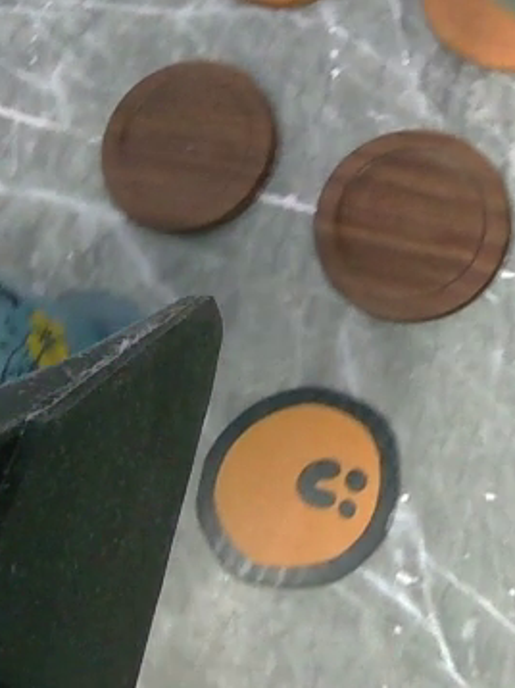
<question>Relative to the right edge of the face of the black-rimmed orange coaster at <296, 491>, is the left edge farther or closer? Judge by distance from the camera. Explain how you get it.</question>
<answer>Normal (right, down, forward): x=-0.35, y=-0.09, z=-0.93
Result: Farther.</answer>
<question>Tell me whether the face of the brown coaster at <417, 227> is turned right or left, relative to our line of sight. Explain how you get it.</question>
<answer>Normal (right, down, forward): x=-0.35, y=-0.10, z=-0.93
Result: Left.</answer>
